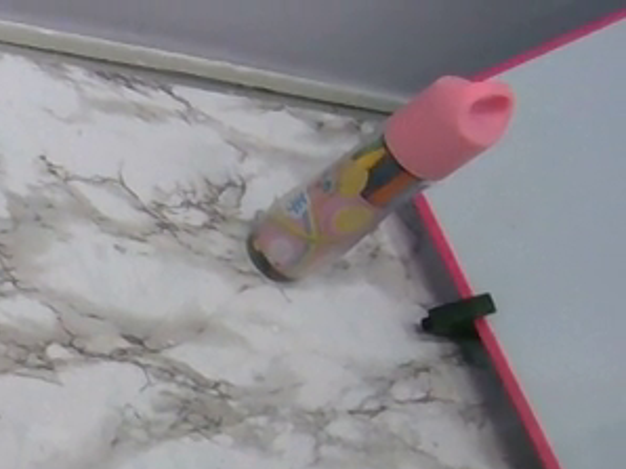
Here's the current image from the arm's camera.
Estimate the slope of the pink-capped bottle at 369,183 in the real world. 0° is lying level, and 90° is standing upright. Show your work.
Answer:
Ends: right 504,81; left 257,267
Axis, left to right (right, down, forward): [0.68, -0.54, -0.50]
Up: [0.66, -0.54, -0.52]
Result: 89°
